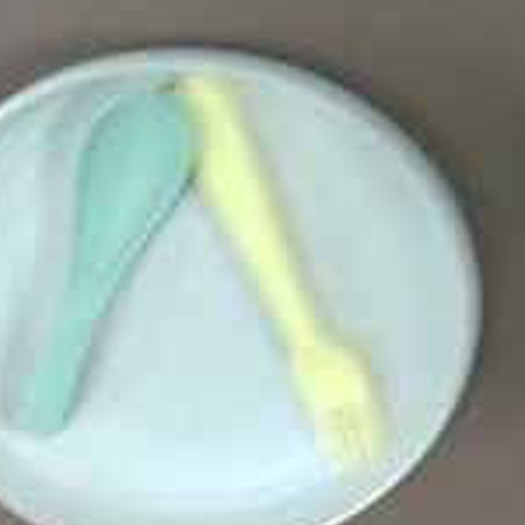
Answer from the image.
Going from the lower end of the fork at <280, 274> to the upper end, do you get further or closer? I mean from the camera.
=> Closer
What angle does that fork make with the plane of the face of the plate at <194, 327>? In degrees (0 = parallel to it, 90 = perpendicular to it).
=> 0°
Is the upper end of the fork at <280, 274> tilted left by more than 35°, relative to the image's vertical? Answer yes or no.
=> No
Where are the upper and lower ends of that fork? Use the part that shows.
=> <187, 76> and <369, 465>
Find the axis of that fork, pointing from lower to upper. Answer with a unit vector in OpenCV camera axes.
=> [-0.39, -0.82, -0.41]
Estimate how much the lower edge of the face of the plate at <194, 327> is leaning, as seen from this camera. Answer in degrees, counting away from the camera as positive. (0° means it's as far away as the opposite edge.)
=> 29
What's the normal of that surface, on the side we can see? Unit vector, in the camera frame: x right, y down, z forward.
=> [0.02, 0.45, -0.89]
